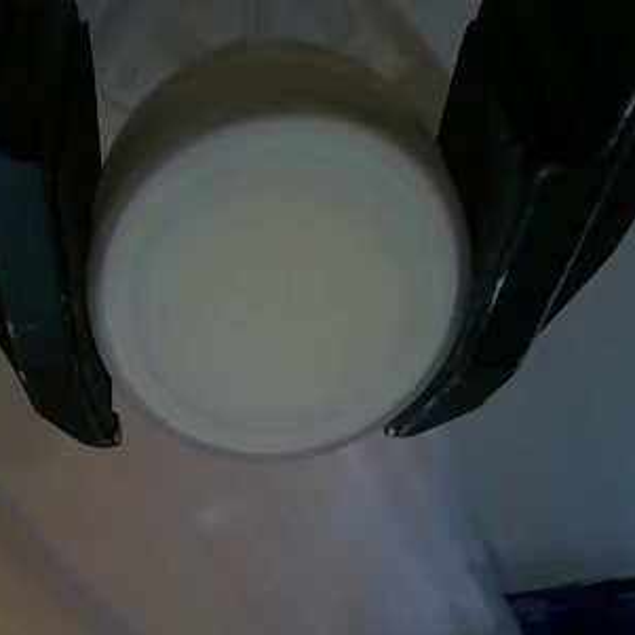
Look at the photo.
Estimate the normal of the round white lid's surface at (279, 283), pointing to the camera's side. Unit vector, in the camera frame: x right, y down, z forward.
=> (0.19, 0.34, -0.92)
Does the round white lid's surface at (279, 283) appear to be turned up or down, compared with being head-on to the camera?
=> Down.
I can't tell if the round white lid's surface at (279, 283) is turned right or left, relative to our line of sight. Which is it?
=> Right.
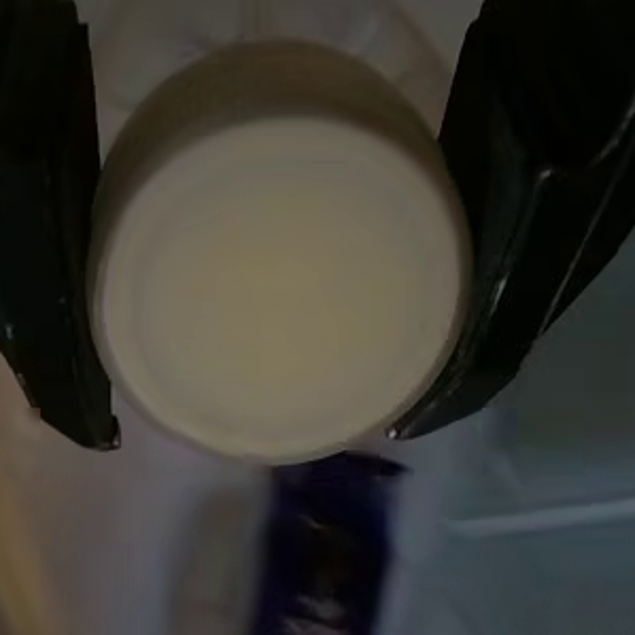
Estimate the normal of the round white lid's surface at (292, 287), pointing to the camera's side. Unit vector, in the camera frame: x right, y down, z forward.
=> (0.13, 0.43, -0.89)
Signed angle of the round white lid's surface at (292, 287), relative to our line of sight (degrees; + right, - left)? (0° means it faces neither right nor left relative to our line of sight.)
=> 7
